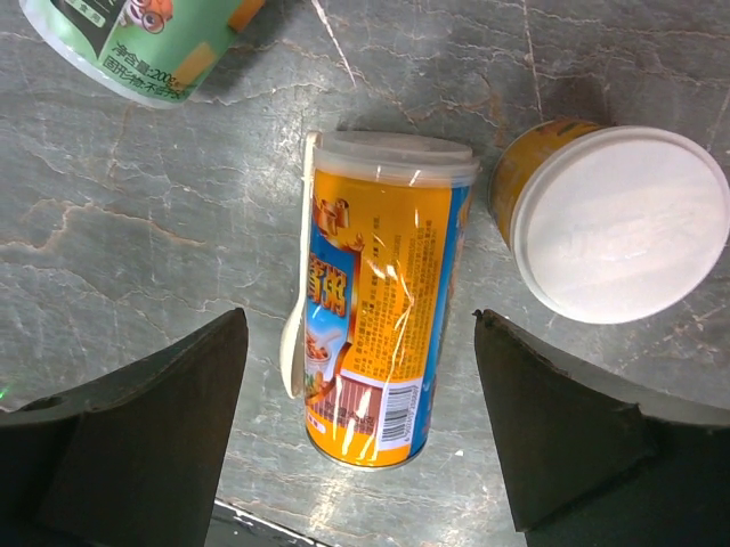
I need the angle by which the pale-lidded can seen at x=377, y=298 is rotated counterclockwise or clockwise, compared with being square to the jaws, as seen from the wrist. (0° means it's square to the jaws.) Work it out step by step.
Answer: Ends: upper x=394, y=133; lower x=359, y=467
Axis, lower to upper (right, down, forward): (0.08, -0.92, -0.39)
Fingers: (0.00, -0.77, 0.63)
Result: 5° clockwise
